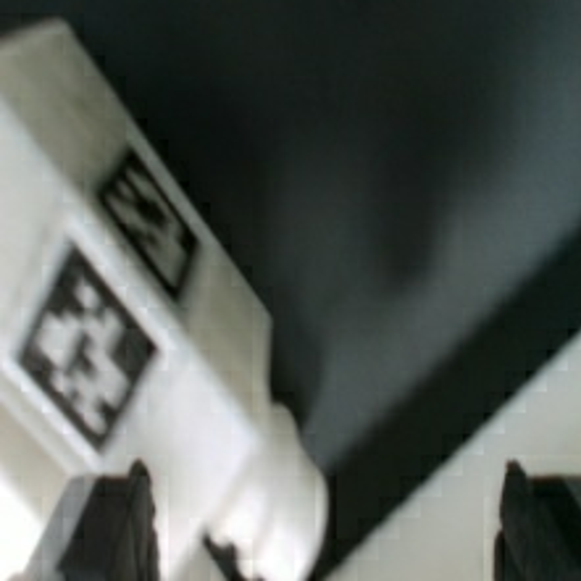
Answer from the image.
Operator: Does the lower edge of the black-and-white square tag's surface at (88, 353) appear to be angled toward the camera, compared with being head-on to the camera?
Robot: No.
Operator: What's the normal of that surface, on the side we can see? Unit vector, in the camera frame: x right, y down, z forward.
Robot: (0.01, 0.43, -0.90)
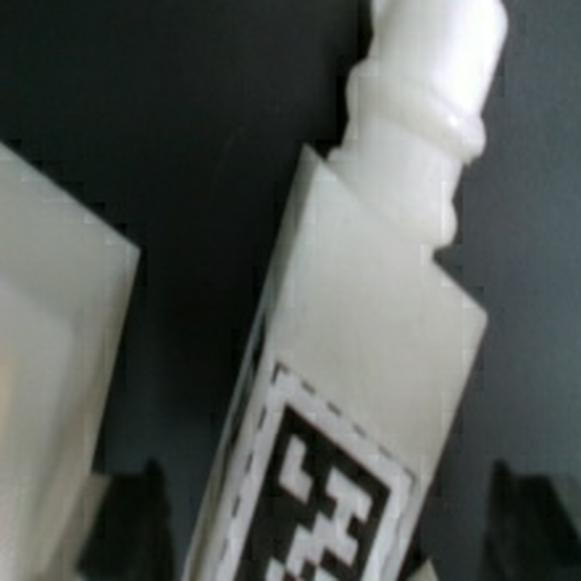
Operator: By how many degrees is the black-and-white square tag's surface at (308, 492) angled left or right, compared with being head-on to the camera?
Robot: Right by 6 degrees.
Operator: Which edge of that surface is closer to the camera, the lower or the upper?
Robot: The upper edge.
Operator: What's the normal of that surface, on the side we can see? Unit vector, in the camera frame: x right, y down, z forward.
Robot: (0.04, 0.23, -0.97)
